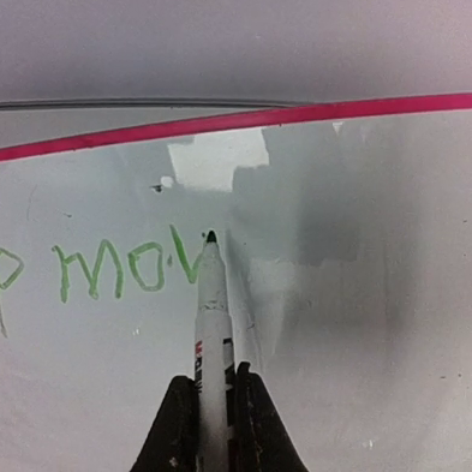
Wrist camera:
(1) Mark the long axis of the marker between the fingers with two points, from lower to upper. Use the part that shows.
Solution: [215, 471] and [213, 231]
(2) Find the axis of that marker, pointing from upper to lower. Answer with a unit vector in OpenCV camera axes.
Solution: (0.05, 0.51, -0.86)
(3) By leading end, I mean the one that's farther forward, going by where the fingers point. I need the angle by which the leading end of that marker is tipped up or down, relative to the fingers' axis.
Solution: 3 degrees down.
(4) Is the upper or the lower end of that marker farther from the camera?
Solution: The upper end.
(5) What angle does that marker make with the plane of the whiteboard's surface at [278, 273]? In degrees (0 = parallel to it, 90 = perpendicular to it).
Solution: 76 degrees.
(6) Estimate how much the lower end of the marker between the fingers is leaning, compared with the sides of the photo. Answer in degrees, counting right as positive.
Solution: 1
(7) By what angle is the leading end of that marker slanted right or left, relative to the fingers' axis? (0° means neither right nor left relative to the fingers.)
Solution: 0 degrees.
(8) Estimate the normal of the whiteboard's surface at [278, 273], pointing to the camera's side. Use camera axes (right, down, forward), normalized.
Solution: (-0.09, 0.32, -0.94)
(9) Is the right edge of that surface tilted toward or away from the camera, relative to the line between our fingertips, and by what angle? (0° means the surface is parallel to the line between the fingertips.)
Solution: 8 degrees toward the camera.
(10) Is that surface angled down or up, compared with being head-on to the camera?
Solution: Down.
